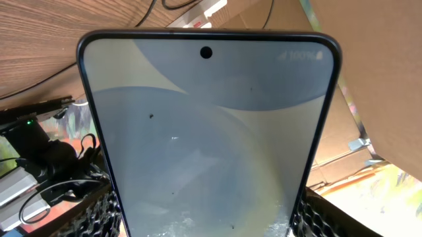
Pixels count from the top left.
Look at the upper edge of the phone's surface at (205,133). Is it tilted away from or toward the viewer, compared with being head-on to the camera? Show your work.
Normal (right, down, forward): [-0.02, 0.45, -0.89]
Result: toward the viewer
